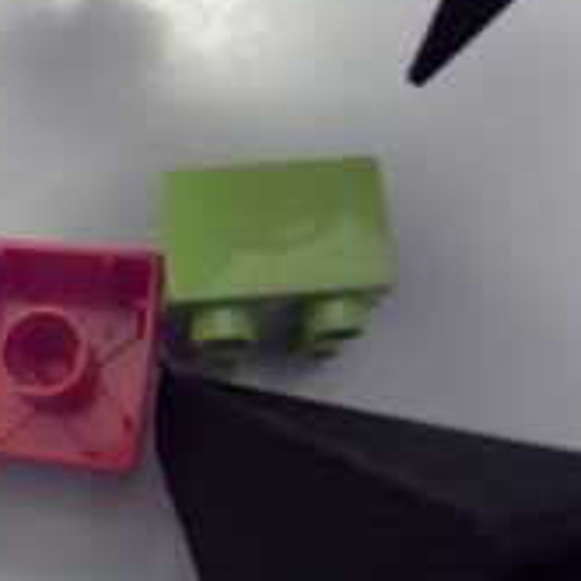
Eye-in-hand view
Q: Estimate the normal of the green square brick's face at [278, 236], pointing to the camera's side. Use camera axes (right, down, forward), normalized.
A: (0.14, -0.23, -0.96)
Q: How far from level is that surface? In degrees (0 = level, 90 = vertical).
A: 2°
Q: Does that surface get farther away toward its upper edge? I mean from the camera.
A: Yep
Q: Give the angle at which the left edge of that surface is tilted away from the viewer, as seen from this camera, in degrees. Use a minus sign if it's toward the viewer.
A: -8
